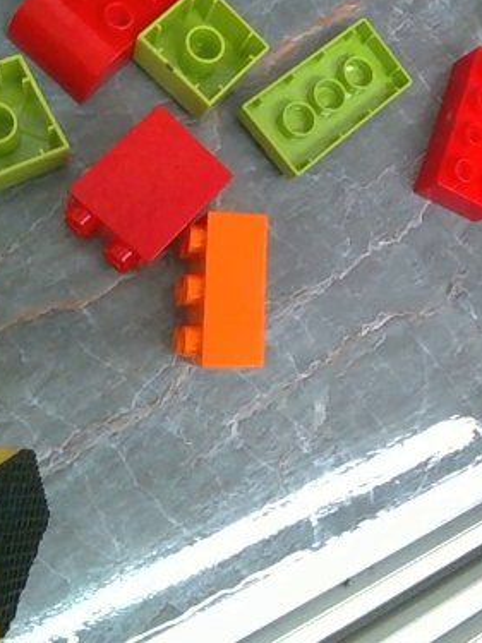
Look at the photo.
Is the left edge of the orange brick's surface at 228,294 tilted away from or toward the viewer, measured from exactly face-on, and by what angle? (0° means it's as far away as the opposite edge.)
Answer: toward by 13°
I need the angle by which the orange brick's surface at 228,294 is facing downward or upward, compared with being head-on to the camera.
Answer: up by 2°
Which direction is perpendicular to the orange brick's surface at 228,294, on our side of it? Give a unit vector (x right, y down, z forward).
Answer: (0.25, 0.00, -0.97)
